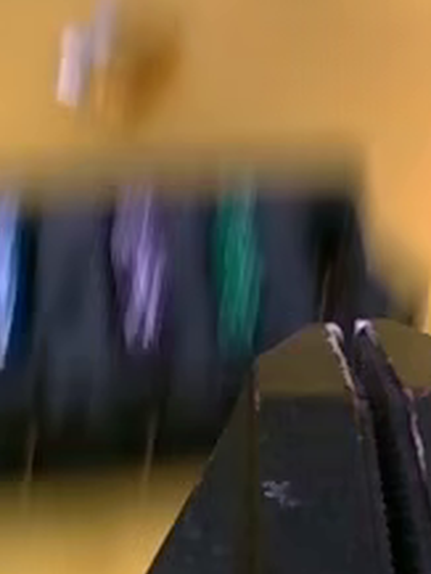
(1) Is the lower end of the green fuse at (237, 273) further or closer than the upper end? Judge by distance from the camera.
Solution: Closer
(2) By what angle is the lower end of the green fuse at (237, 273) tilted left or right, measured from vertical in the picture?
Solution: 2° right
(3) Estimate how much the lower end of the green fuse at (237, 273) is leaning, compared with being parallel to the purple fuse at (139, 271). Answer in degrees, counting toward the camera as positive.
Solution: 0
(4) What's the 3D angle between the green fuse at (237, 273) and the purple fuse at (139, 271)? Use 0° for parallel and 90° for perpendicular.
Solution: 3°
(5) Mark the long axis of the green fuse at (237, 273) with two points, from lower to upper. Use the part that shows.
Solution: (240, 353) and (234, 194)
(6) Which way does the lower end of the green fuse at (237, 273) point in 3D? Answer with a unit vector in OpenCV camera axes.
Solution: x=0.03, y=0.94, z=-0.35
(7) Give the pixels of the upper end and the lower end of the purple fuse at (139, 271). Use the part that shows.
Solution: (135, 191) and (143, 350)
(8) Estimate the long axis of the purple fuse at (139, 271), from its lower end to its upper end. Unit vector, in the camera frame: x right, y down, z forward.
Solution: x=-0.07, y=-0.94, z=0.35
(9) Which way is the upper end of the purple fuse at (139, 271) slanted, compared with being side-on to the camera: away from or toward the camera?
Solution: Away from the camera
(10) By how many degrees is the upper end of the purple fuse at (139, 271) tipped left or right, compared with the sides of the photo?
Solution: 3° left
